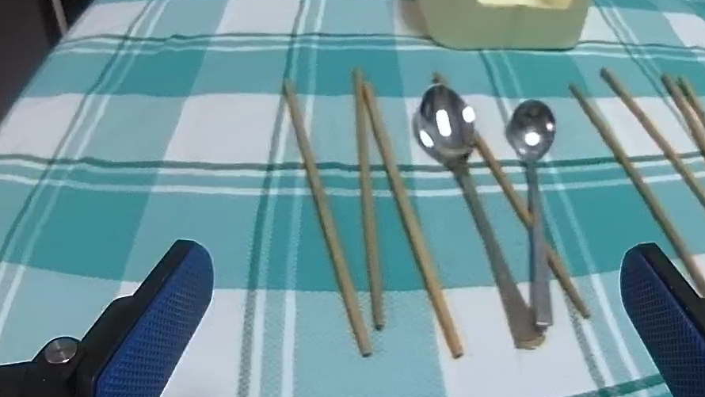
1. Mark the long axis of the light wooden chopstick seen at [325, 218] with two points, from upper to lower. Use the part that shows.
[287, 78] and [369, 354]
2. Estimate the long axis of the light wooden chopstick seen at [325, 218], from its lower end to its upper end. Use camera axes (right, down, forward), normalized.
(-0.25, -0.72, 0.64)
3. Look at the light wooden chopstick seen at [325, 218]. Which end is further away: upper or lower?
the upper end
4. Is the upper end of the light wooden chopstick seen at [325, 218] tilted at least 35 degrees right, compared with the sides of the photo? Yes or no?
no
